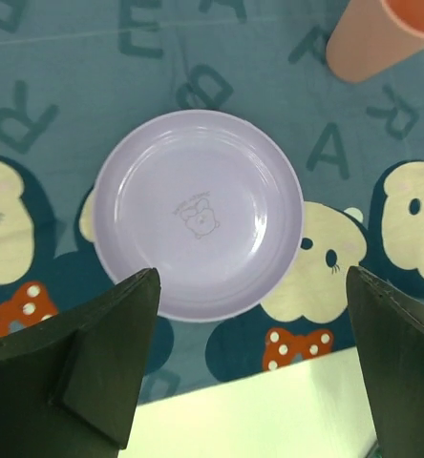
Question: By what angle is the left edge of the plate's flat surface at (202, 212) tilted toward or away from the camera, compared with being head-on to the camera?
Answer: 4° toward the camera.

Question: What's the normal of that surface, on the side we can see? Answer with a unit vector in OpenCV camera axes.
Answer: x=0.09, y=0.01, z=-1.00

